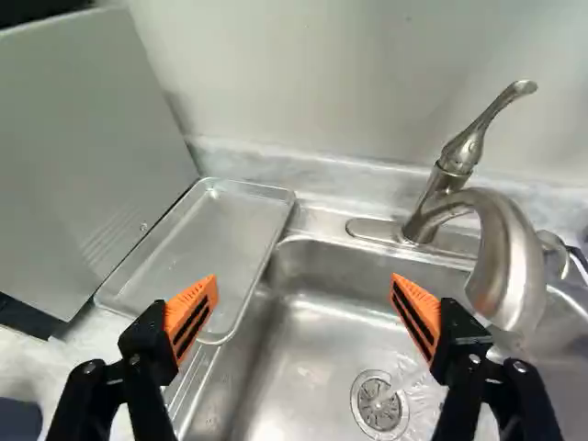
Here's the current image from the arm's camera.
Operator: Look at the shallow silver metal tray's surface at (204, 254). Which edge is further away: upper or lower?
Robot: The upper edge.
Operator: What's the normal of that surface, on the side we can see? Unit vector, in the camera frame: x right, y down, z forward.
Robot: [-0.04, -0.67, -0.74]
